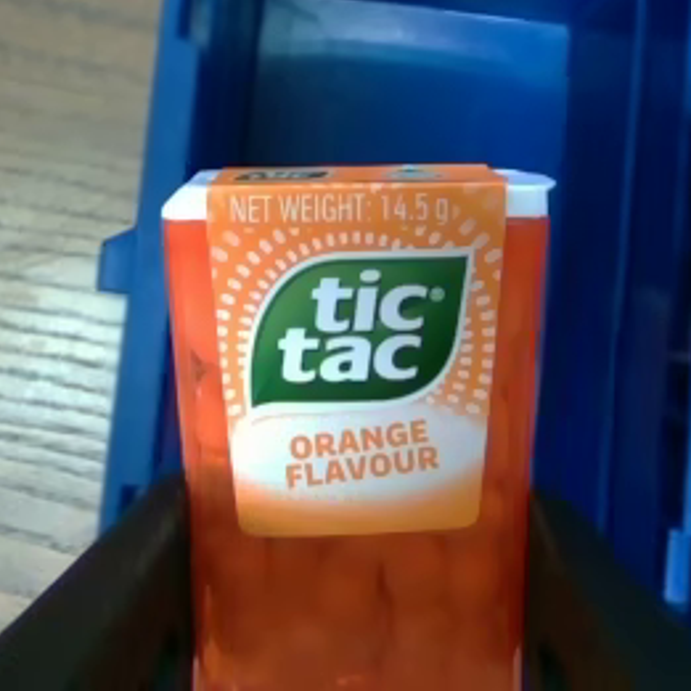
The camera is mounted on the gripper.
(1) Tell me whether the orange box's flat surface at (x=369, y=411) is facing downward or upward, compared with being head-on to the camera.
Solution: down
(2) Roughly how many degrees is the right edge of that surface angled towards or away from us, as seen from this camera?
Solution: away by 1 deg
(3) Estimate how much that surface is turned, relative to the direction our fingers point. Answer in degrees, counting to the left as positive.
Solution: -3
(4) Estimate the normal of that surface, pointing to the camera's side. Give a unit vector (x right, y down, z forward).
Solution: (-0.01, 0.33, -0.94)
